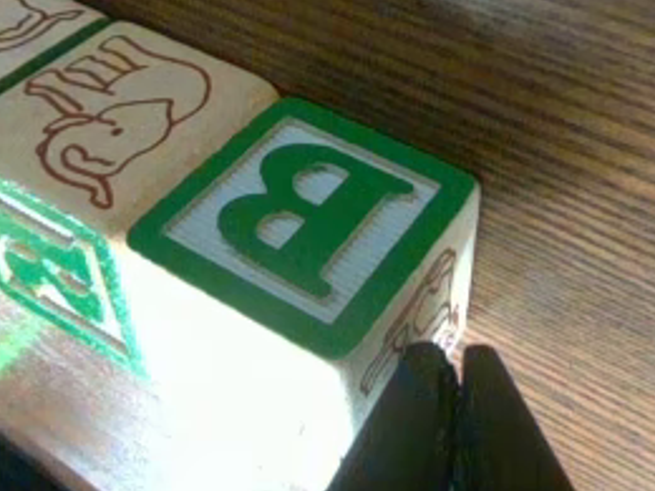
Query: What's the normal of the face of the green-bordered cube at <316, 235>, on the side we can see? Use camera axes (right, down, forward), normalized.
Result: x=-0.03, y=-0.60, z=-0.80
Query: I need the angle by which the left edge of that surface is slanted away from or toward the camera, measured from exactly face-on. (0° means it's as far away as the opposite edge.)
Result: 3 degrees away from the camera
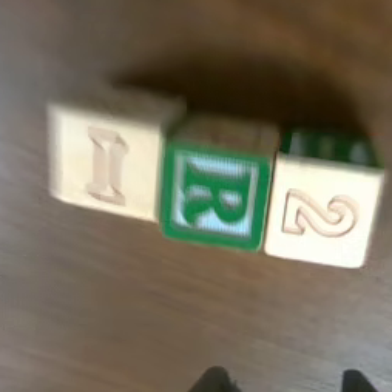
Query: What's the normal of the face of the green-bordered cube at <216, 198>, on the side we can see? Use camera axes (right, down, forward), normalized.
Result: x=-0.24, y=0.39, z=-0.89
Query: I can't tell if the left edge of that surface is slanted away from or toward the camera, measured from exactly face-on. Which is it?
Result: away from the camera
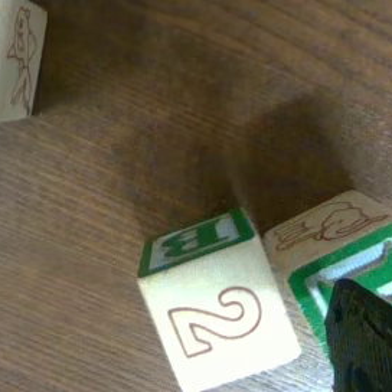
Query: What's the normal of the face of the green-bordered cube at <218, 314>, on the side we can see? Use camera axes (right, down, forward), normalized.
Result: x=0.02, y=0.20, z=-0.98
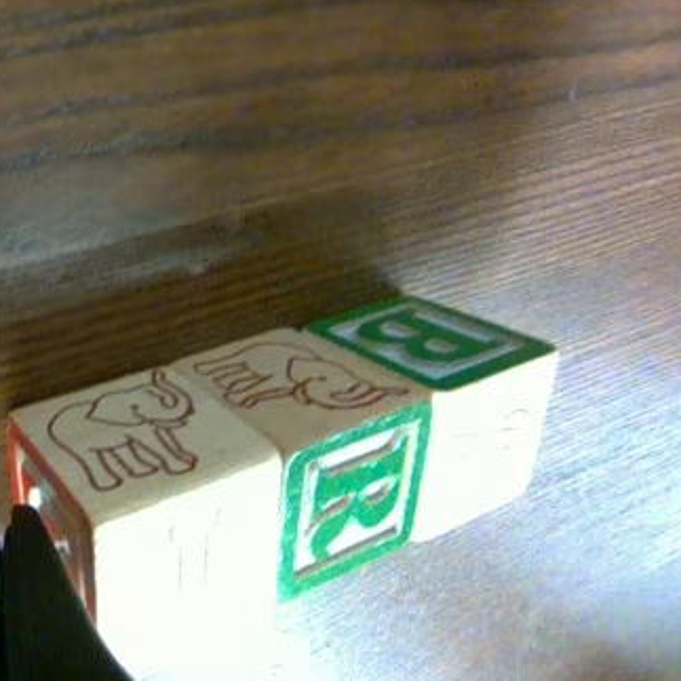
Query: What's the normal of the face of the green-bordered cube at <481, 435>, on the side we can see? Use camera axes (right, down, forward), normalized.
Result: x=0.73, y=0.33, z=-0.60
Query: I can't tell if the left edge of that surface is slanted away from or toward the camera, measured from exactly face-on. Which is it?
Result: toward the camera
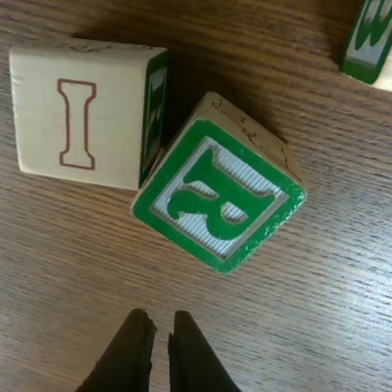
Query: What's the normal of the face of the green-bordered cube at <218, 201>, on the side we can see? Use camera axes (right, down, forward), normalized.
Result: x=-0.10, y=0.41, z=-0.91
